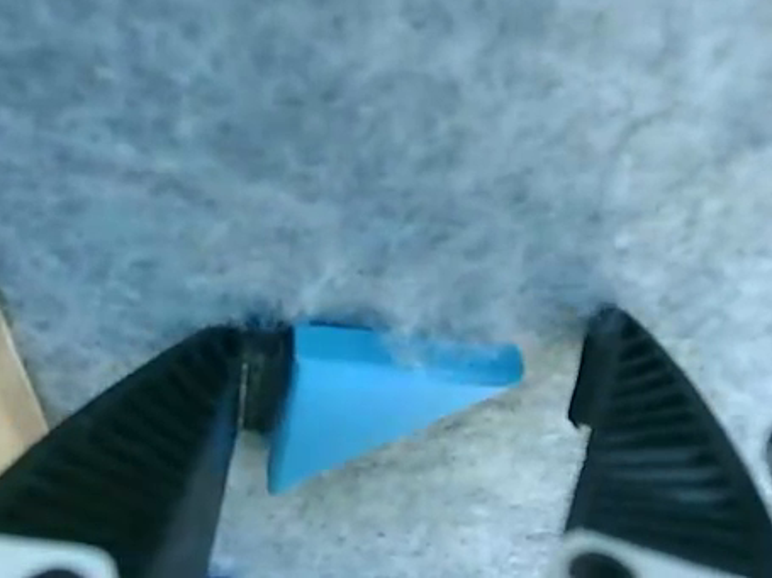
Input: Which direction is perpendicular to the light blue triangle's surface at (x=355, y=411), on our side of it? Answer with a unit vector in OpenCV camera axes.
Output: [0.16, 0.69, -0.70]
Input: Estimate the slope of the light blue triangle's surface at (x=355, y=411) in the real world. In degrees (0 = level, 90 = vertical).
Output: 4°
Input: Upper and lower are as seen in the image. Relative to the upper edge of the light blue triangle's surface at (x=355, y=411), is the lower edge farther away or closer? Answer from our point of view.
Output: Farther away
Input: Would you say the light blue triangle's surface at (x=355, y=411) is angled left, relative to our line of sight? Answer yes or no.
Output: No
